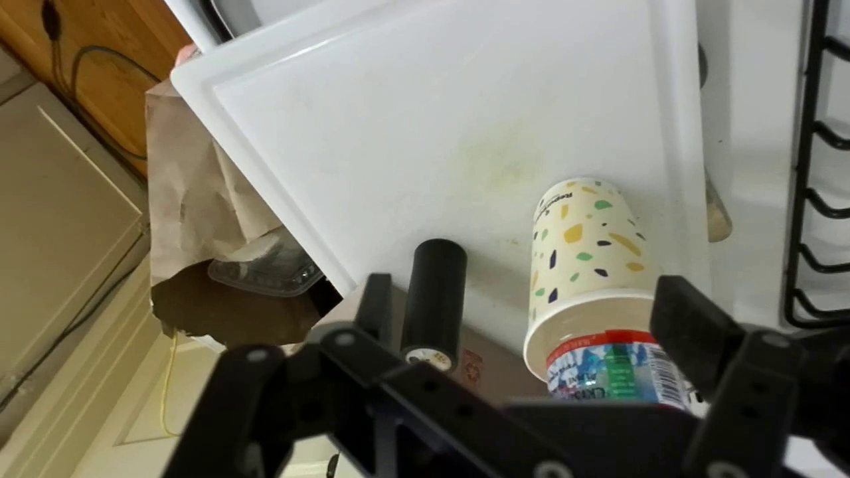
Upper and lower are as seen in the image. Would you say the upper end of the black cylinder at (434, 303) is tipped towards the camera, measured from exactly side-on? No.
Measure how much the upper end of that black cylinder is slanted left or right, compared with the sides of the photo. Right by 6 deg.
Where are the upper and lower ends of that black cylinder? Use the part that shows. (440, 238) and (427, 369)
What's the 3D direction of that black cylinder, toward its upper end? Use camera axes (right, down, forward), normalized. x=0.09, y=-0.72, z=0.69
